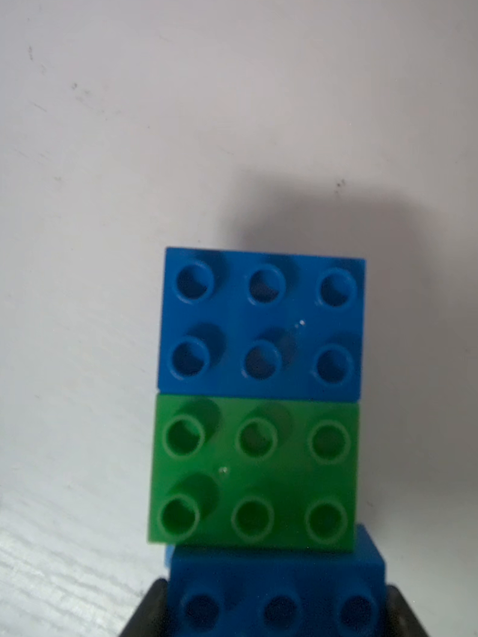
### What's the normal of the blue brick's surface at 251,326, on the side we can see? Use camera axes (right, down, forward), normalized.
x=-0.07, y=-0.10, z=-0.99

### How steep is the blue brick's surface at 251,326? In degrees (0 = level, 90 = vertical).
4°

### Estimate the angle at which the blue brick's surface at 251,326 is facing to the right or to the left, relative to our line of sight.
2° left

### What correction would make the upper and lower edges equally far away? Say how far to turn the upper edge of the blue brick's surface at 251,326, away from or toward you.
turn it 5° toward me

